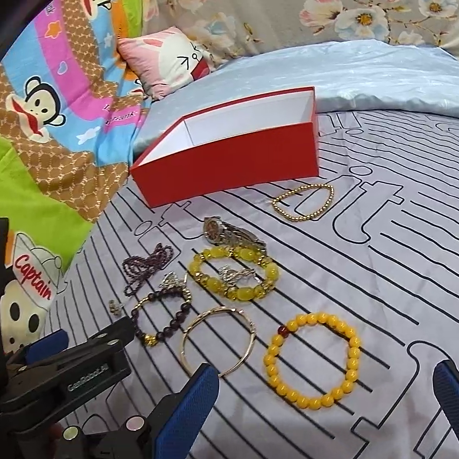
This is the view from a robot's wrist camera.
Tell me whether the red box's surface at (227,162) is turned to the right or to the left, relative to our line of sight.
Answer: to the left
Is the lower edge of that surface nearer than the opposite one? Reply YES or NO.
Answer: NO
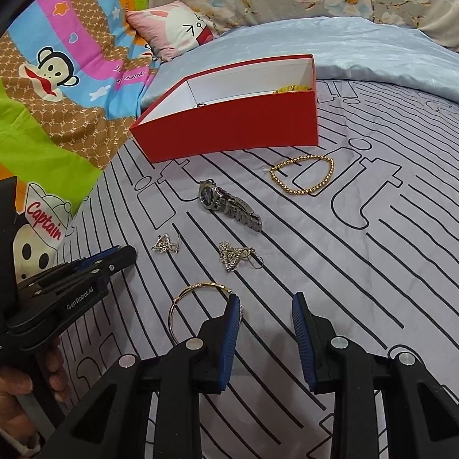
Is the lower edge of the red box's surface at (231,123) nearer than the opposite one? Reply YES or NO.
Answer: NO
